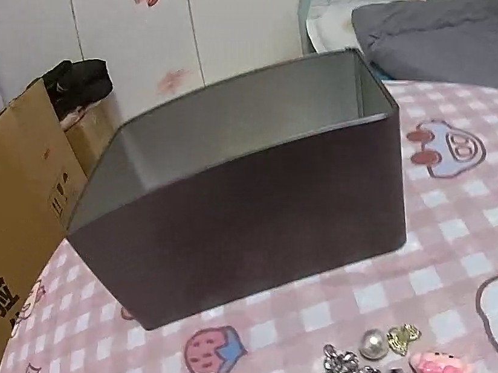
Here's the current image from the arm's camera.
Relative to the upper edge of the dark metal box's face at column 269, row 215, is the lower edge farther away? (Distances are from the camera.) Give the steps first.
Normal (right, down, forward): x=0.00, y=0.57, z=-0.82
Result: Yes
